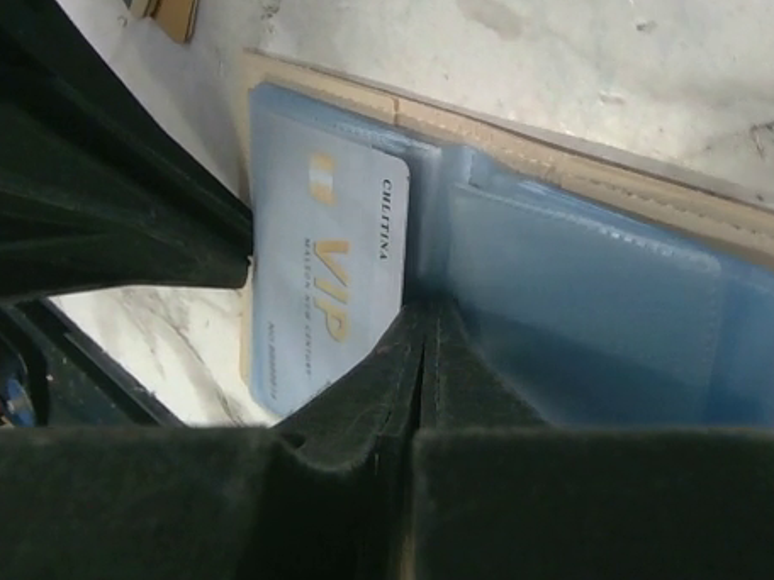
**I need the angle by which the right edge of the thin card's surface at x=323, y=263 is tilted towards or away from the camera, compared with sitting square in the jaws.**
towards the camera by 37°

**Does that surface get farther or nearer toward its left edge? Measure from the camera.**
farther

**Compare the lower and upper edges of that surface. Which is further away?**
the lower edge

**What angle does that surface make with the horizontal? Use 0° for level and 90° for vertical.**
2°

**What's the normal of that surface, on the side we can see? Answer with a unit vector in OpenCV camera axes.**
[-0.68, 0.32, -0.66]

